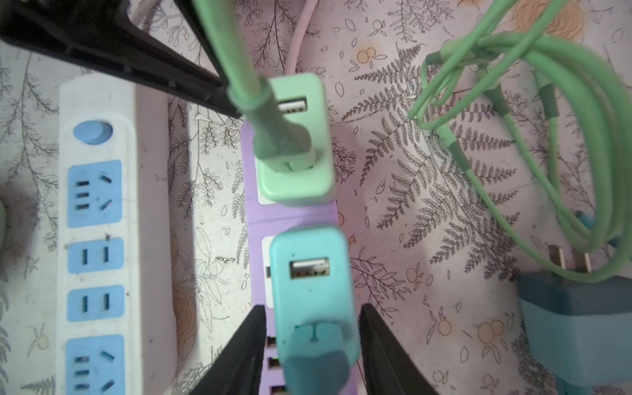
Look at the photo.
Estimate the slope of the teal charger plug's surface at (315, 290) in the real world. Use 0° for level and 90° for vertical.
3 degrees
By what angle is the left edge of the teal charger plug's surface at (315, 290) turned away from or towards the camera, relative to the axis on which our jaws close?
5 degrees away from the camera
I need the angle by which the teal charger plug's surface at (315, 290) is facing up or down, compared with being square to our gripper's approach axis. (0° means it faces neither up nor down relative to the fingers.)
35 degrees up
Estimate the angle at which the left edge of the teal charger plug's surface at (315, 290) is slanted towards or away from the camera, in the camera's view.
4 degrees away from the camera
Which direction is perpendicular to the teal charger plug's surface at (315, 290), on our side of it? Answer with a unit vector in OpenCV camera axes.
(-0.07, -0.13, -0.99)
